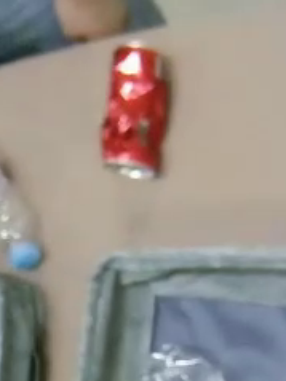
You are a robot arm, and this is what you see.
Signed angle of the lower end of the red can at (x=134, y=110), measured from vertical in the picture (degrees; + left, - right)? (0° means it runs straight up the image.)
7
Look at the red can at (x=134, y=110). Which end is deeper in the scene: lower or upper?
the upper end
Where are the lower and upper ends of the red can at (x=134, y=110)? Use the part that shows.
(x=125, y=176) and (x=141, y=44)
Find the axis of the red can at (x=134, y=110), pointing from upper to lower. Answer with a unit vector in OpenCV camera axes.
[-0.20, 0.97, -0.13]
